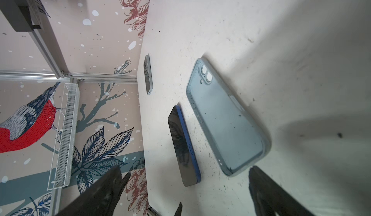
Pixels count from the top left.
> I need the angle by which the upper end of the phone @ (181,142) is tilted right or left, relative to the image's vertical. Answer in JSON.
{"direction": "left", "degrees": 16}
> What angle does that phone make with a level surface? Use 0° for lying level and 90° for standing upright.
1°.
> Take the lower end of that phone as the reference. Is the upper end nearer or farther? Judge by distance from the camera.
Farther.
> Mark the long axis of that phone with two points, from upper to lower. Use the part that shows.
(171,106) and (193,184)
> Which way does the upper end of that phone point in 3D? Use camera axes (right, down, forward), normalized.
x=-0.31, y=-0.84, z=0.46
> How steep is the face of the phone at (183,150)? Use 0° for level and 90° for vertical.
1°.
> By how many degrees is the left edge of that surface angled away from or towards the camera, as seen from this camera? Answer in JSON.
{"direction": "away", "degrees": 64}
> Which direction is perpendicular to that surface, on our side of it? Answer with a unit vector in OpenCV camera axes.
x=-0.88, y=0.06, z=-0.47
